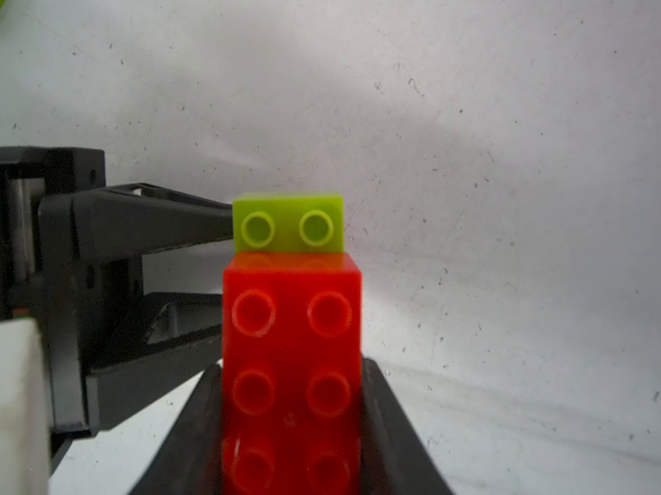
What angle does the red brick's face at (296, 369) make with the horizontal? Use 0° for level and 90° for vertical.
3°

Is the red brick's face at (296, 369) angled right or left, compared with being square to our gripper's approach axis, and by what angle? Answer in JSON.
{"direction": "left", "degrees": 1}

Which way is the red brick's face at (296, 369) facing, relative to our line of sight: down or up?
down

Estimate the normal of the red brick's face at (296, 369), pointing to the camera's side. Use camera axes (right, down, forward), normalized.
(0.09, 0.17, -0.98)

